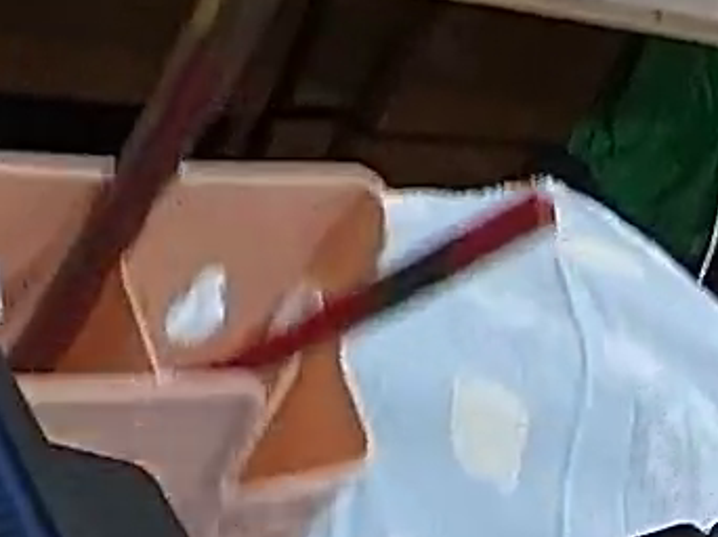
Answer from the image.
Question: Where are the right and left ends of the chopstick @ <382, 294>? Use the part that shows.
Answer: <553, 202> and <207, 378>

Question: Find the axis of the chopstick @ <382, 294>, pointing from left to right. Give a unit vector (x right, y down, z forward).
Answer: (0.79, -0.38, -0.48)

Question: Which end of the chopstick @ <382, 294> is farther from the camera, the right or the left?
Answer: The left end

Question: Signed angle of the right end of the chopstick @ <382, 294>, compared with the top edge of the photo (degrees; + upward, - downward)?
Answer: 27

